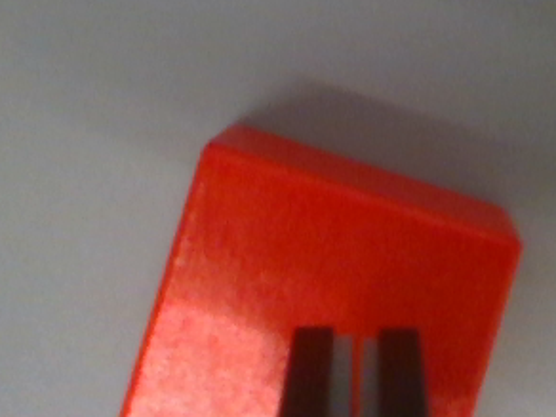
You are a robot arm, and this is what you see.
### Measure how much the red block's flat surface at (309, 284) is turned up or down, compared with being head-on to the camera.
15° down

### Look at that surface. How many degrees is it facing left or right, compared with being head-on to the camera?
4° left

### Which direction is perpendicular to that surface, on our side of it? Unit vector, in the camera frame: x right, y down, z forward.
[-0.10, 0.20, -0.98]

